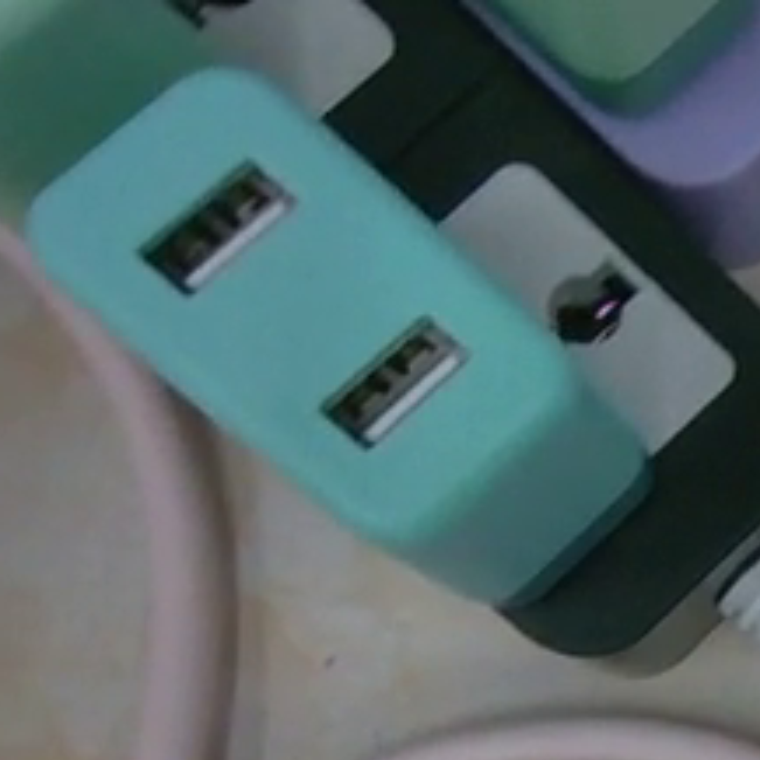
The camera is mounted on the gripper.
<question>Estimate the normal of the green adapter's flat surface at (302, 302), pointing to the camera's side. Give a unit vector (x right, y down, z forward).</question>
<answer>[-0.25, -0.21, -0.95]</answer>
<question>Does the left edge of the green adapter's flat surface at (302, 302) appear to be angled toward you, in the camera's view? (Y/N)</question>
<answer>N</answer>
